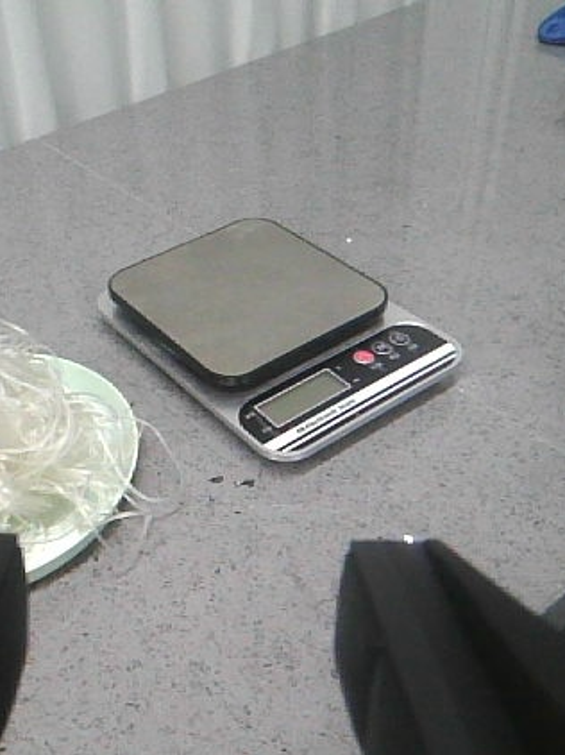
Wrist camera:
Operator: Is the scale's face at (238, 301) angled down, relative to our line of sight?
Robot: no
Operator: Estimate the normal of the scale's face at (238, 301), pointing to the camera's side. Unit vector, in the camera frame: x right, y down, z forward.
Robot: x=0.01, y=-0.77, z=-0.63
